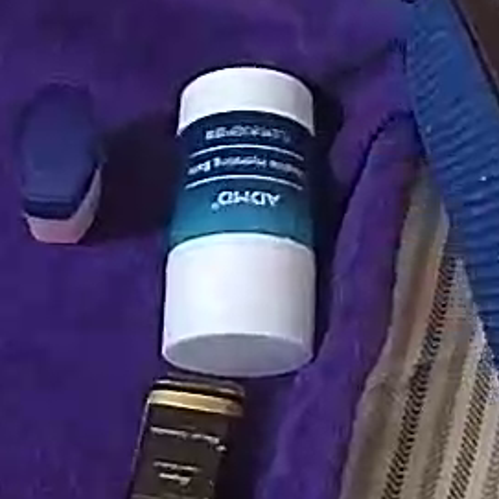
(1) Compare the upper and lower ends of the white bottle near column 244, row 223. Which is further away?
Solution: Upper.
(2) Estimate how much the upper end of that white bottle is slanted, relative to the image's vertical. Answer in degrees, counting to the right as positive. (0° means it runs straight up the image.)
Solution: 2
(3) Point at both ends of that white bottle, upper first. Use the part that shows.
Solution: column 249, row 67 and column 238, row 378
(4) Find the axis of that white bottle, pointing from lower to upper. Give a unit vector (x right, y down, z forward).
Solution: [0.02, -0.92, 0.39]
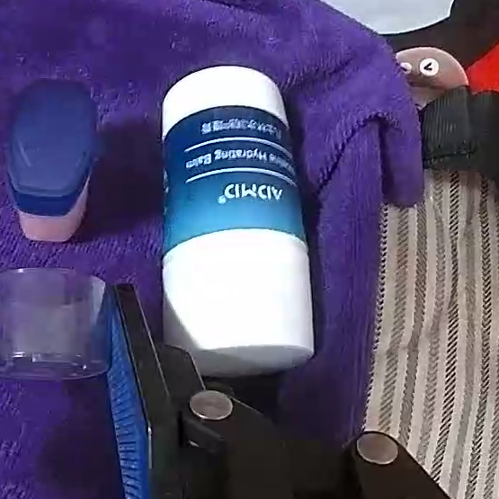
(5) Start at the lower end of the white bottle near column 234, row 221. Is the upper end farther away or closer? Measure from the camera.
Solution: Farther away.
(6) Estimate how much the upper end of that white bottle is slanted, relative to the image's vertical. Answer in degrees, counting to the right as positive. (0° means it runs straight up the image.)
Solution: -5
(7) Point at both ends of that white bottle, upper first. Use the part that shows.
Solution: column 216, row 65 and column 242, row 376
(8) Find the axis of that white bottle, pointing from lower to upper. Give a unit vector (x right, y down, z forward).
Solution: [-0.09, -0.92, 0.37]
